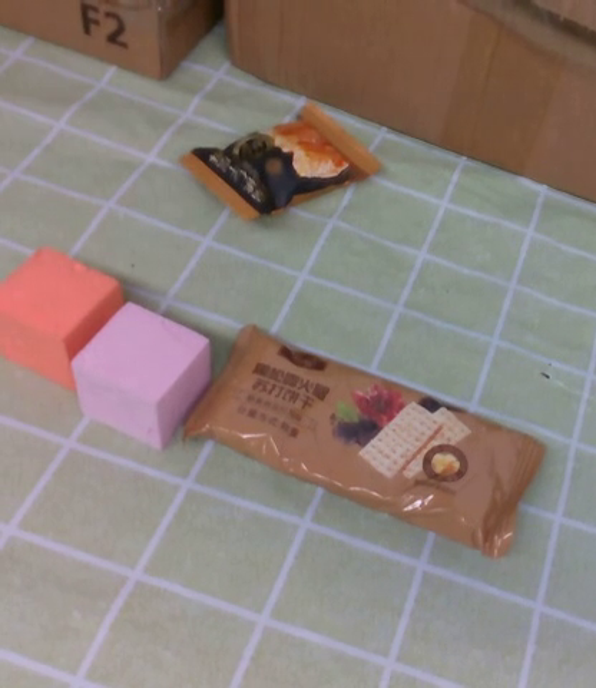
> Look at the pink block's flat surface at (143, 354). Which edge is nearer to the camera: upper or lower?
The lower edge.
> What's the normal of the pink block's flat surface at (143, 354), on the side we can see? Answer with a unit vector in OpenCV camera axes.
(0.06, -0.61, -0.79)
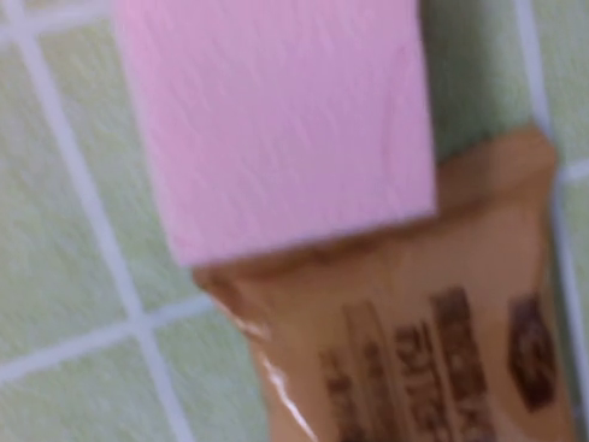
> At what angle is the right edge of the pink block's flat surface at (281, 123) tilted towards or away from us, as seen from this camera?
Away from us by 13°.
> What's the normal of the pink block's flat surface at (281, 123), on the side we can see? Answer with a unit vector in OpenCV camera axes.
(0.24, 0.14, -0.96)
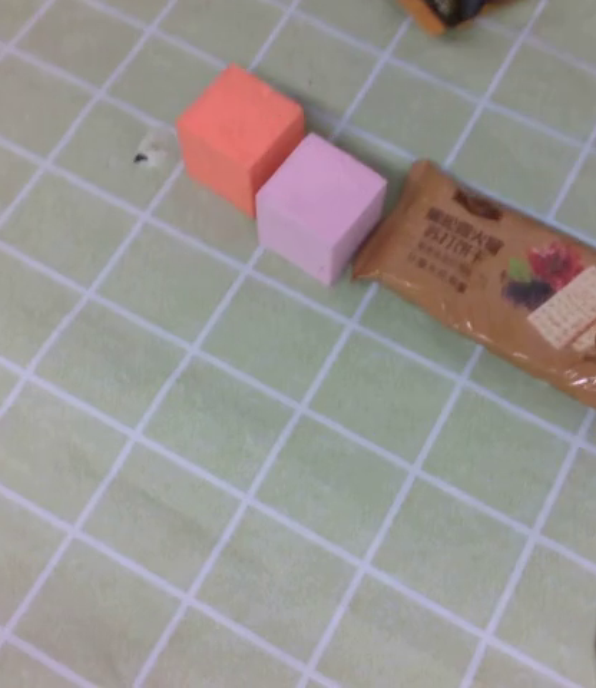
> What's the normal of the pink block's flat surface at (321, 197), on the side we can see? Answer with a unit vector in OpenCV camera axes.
(-0.01, -0.38, -0.92)
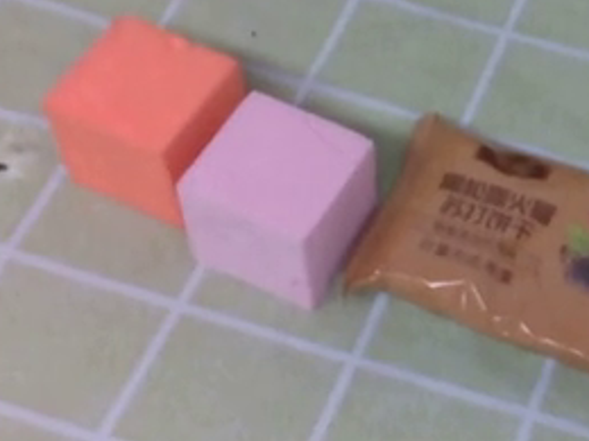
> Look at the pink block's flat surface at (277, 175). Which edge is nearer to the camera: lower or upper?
The lower edge.
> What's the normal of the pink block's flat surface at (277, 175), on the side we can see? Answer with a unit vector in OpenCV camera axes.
(-0.10, -0.55, -0.83)
